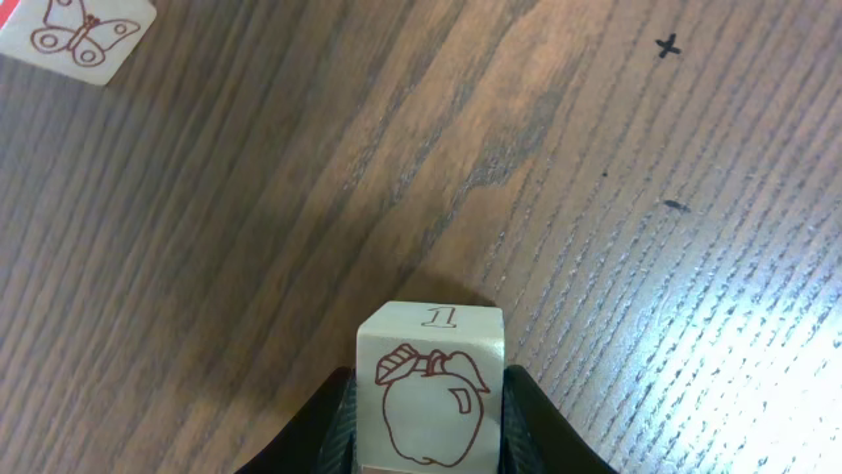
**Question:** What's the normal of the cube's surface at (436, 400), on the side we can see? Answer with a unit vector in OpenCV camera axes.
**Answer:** (-0.18, 0.03, -0.98)

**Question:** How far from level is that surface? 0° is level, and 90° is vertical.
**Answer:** 1 degree

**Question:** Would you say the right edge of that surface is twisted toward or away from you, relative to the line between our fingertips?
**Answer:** toward

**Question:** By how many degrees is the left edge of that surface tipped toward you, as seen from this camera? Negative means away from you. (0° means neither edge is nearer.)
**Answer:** -9

